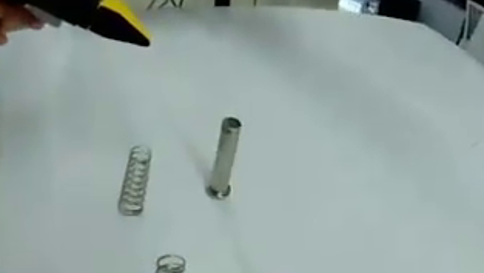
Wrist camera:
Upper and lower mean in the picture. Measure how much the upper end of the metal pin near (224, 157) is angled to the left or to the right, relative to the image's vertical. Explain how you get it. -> Ends: upper (233, 117); lower (214, 197)
Result: 13° right
